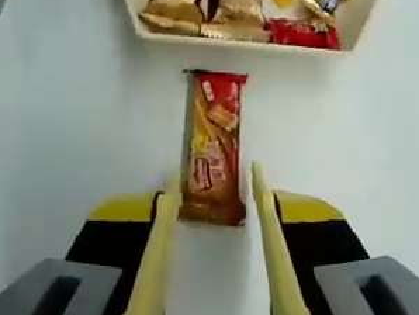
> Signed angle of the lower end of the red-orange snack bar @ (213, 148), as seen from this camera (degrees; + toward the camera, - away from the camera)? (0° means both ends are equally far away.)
8
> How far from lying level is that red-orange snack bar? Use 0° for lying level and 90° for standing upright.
1°.
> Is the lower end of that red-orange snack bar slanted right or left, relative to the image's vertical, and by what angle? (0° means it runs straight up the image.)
Left by 3°.
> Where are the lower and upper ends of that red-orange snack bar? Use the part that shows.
(209, 225) and (218, 71)
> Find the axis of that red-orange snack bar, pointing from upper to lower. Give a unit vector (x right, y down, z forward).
(-0.06, 0.99, -0.11)
